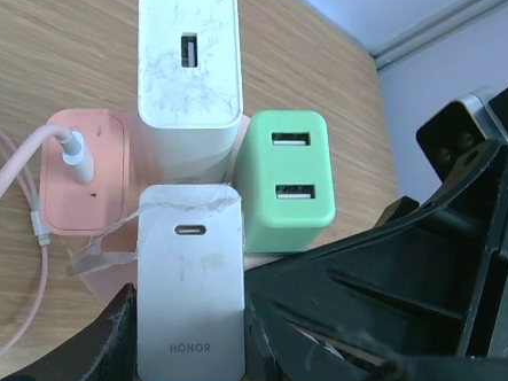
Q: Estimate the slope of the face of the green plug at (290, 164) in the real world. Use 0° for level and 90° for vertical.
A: 39°
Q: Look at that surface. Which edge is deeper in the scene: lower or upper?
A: upper
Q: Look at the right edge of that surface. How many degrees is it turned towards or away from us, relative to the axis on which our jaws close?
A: 1° away
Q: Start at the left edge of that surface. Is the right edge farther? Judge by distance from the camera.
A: yes
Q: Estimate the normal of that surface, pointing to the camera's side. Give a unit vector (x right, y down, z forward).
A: (0.15, -0.30, -0.94)
